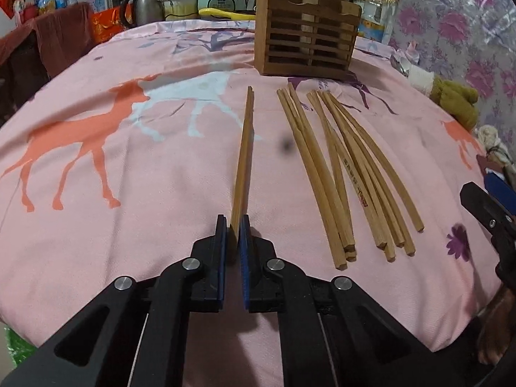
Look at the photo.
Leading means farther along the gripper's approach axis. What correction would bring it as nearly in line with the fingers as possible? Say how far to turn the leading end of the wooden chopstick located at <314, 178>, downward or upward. turn it 31° down
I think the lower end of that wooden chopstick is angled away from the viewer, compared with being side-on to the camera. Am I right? no
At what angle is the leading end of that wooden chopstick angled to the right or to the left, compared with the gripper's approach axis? 2° left
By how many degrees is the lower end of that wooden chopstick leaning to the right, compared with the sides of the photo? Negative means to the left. 19
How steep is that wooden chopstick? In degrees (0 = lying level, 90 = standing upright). 1°
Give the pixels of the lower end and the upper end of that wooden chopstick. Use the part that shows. <341, 270> and <278, 89>
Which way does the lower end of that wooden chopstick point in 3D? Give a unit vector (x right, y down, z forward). [0.11, 0.80, -0.59]
